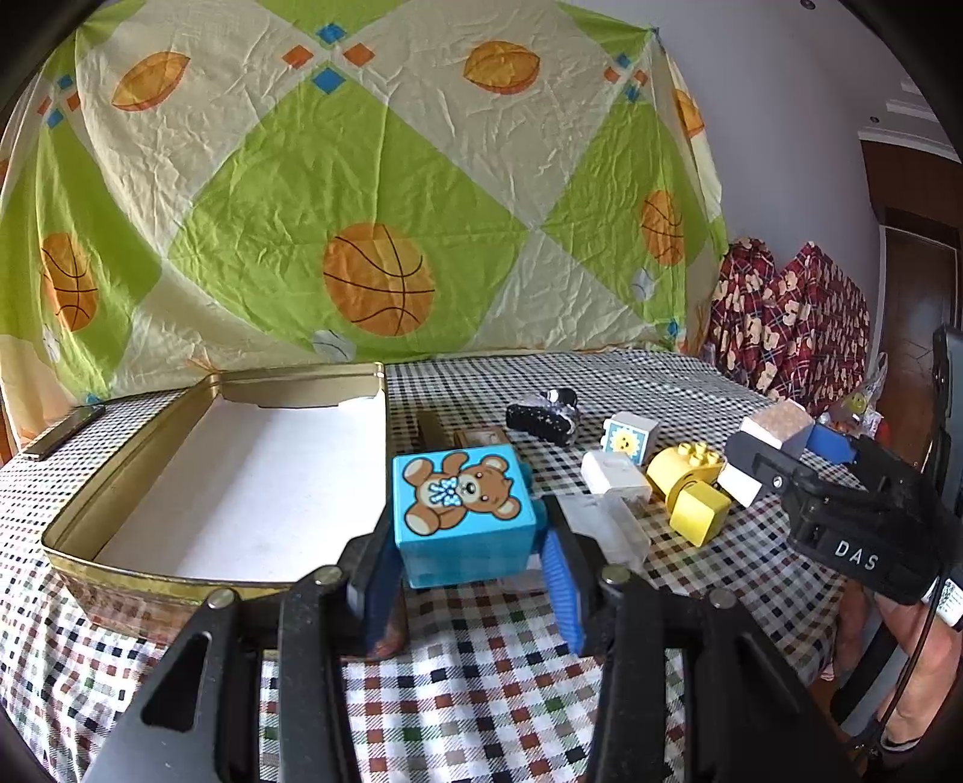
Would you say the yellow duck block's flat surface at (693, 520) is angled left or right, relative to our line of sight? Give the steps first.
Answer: Normal (right, down, forward): (-0.90, 0.06, -0.44)
Result: Left
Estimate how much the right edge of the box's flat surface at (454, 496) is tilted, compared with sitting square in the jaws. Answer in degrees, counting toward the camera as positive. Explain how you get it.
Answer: Normal (right, down, forward): (0.02, -0.78, -0.62)
Line between the fingertips: (1.00, 0.01, 0.04)
Result: 1
